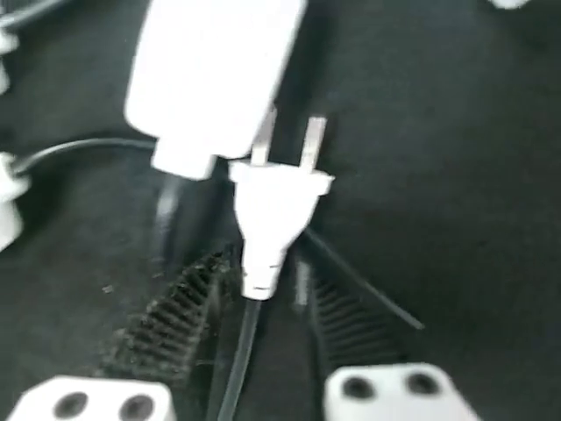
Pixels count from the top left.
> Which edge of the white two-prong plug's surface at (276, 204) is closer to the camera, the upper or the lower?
The upper edge
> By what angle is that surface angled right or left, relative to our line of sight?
Left by 2°
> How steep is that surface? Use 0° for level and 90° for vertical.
5°
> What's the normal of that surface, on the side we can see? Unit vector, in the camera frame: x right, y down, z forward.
x=-0.02, y=0.33, z=-0.94
